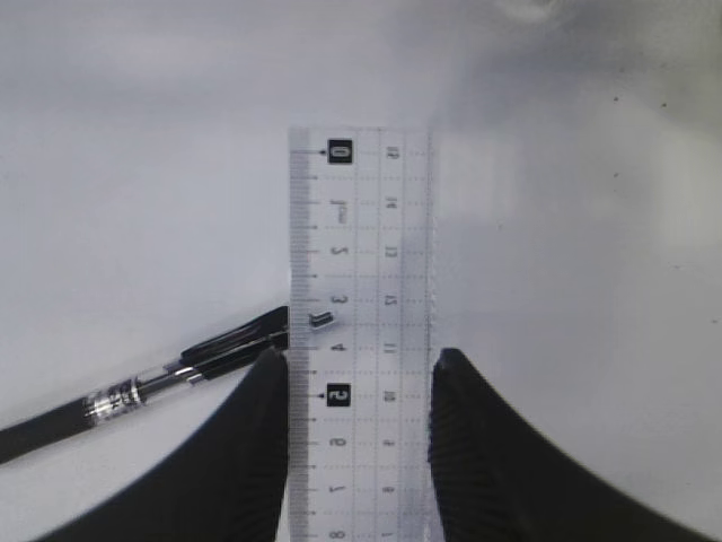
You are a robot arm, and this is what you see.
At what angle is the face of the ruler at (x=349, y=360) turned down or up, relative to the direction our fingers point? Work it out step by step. Normal (right, down, forward): x=0.10, y=0.08, z=-0.99
Fingers: x=-0.02, y=-0.45, z=0.89
Result: up by 22°
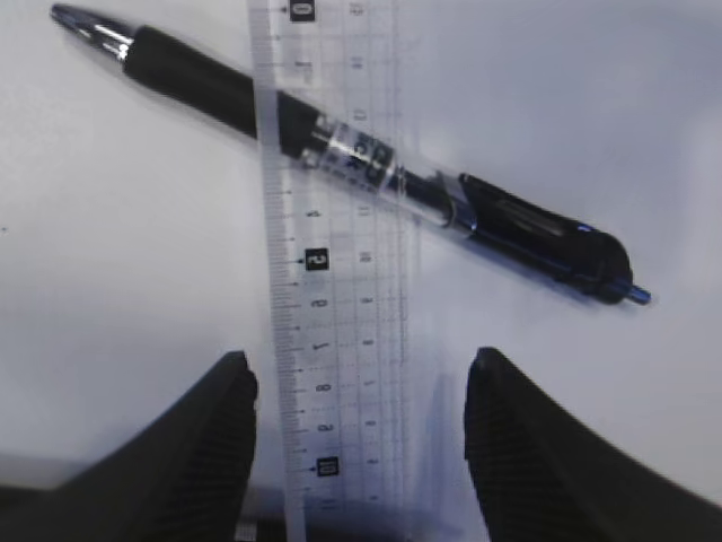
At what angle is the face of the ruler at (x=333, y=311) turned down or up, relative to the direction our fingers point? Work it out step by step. Normal (right, down, forward): x=0.13, y=0.23, z=-0.96
Fingers: x=-0.02, y=-0.45, z=0.89
Result: up by 13°
